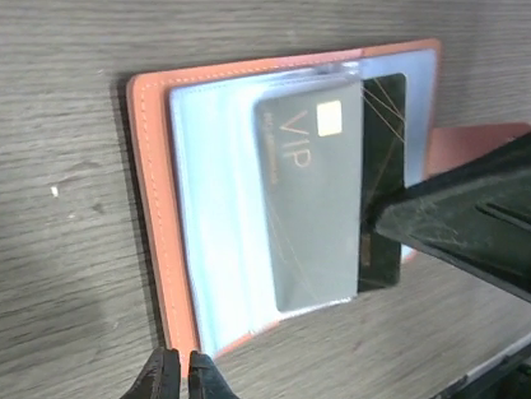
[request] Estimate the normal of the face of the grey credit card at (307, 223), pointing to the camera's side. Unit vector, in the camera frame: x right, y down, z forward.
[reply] (0.27, 0.27, -0.93)
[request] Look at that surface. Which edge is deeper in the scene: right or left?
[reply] Right
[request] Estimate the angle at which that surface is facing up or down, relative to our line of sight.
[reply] 20 degrees down
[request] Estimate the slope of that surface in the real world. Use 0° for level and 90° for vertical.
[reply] 28 degrees
